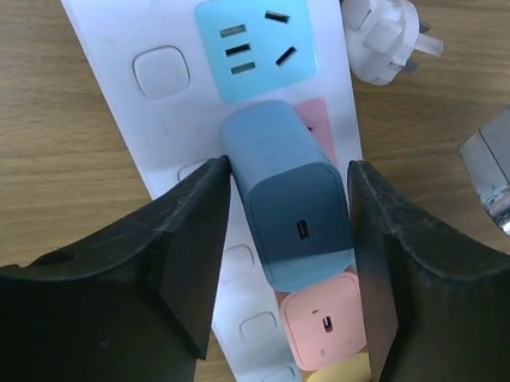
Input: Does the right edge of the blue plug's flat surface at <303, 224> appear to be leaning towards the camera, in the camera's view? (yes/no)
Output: No
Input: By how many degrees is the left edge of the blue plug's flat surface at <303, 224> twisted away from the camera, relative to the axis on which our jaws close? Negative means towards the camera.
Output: -17
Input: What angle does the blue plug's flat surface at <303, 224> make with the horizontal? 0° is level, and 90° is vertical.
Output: 8°
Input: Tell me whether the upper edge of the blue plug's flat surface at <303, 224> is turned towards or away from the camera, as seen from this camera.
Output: Towards the camera
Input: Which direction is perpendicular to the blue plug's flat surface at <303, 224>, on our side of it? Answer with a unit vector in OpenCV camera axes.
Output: (0.19, 0.46, -0.87)
